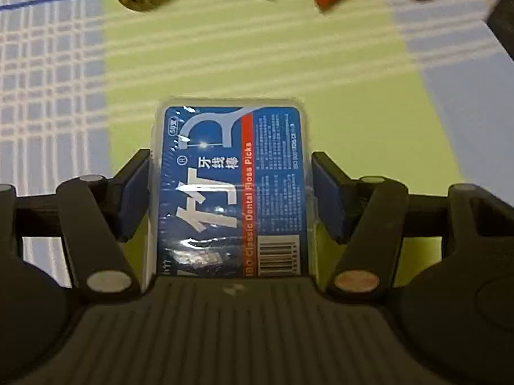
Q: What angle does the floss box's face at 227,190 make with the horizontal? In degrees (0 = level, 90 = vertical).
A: 2°
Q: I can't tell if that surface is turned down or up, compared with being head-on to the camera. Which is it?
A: Up
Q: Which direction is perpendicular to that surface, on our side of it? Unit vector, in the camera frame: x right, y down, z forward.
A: x=0.04, y=-0.20, z=-0.98
